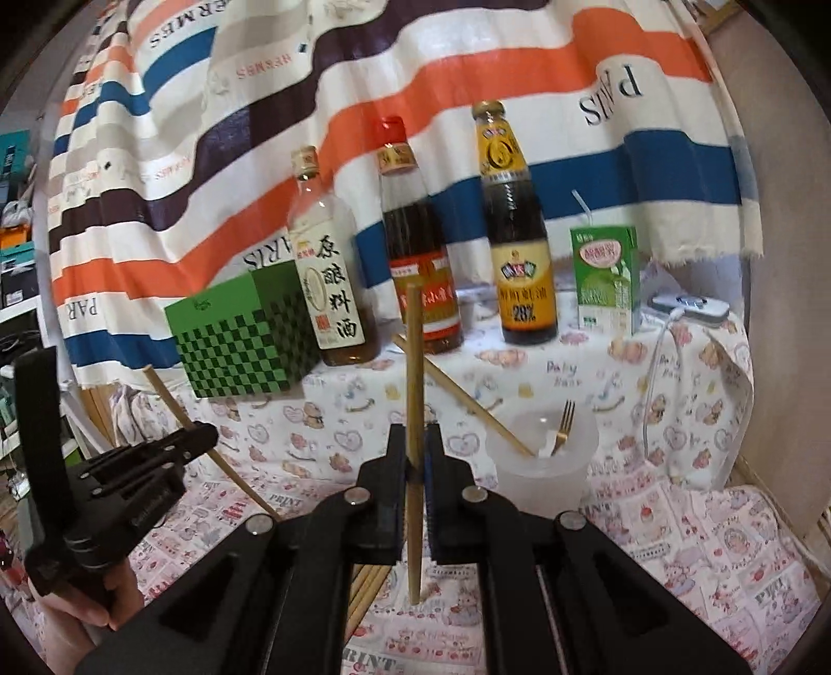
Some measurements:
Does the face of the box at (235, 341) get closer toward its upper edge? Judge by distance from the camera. Yes.
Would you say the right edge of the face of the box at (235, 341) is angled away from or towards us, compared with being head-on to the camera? Towards us.
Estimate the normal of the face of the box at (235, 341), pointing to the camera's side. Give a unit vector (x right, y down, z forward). (-0.16, 0.35, -0.92)
